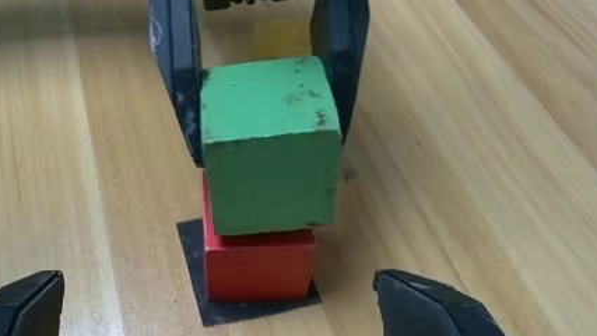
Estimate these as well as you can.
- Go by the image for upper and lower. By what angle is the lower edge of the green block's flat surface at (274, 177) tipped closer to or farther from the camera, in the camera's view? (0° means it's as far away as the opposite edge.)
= 39 degrees farther
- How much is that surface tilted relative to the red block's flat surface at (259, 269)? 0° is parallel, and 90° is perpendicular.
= 7 degrees
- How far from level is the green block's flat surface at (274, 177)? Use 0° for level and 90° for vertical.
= 80 degrees
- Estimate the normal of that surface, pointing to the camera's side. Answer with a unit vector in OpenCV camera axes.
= (0.14, 0.62, -0.77)
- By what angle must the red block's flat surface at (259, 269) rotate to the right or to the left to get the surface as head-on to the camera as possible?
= Turn it 8 degrees left
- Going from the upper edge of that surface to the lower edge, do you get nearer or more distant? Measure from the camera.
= More distant
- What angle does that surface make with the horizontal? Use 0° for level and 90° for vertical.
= 87 degrees
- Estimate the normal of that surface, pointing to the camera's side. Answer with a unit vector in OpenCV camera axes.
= (0.13, 0.71, -0.69)
